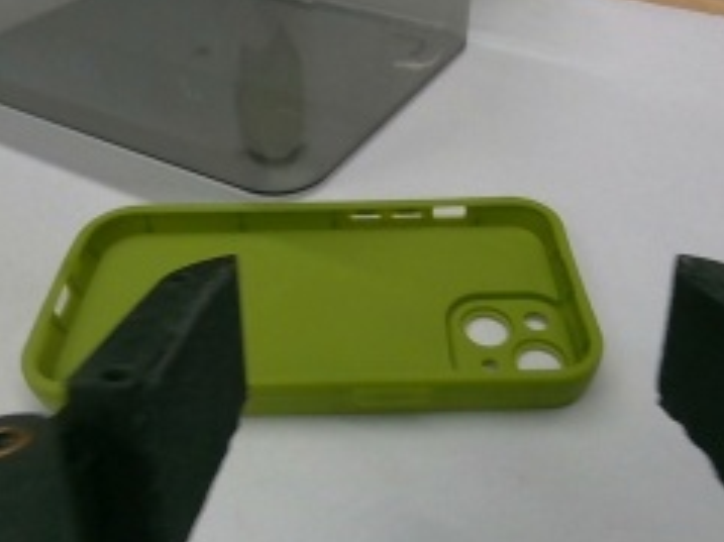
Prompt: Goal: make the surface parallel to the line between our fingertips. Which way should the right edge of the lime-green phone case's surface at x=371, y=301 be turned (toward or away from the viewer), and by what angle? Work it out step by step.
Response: Normal (right, down, forward): x=-0.04, y=-0.71, z=-0.70
Line between the fingertips: x=1.00, y=0.01, z=-0.04
Result: turn it 1° away from the viewer

